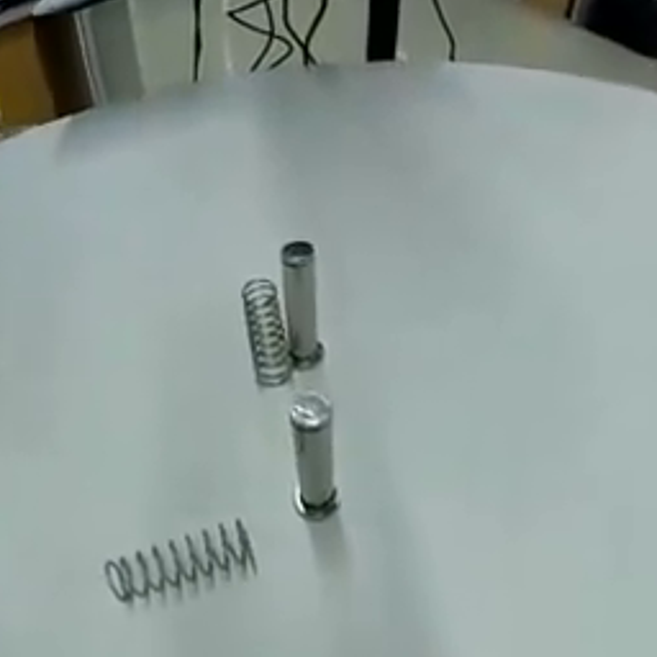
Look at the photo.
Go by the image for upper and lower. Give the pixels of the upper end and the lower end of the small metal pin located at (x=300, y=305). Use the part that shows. (x=295, y=242) and (x=306, y=368)
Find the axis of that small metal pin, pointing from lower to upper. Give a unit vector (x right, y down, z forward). [-0.03, -0.68, -0.73]
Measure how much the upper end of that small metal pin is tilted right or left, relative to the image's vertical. Left by 5 degrees.
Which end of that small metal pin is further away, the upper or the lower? The lower end.
